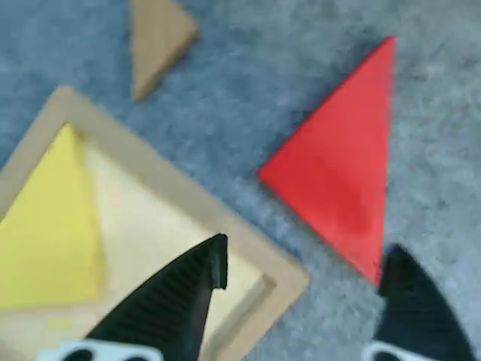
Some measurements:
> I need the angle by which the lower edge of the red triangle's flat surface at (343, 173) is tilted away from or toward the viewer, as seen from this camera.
6 degrees away from the viewer.
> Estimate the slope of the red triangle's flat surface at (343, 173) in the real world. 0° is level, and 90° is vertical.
3 degrees.
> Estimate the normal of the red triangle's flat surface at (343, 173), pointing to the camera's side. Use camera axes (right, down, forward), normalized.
x=0.00, y=0.13, z=-0.99
